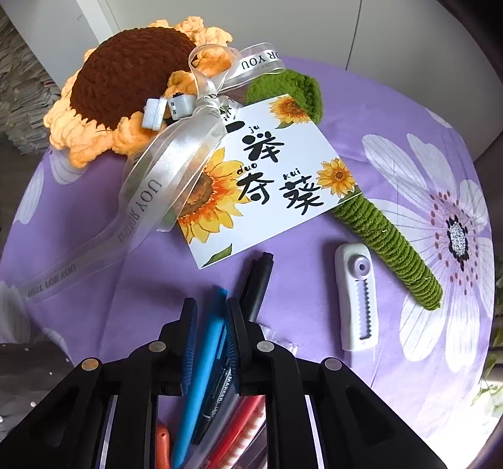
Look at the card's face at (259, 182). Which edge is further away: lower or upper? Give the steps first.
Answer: Normal (right, down, forward): (0.02, -0.19, -0.98)
Result: the upper edge
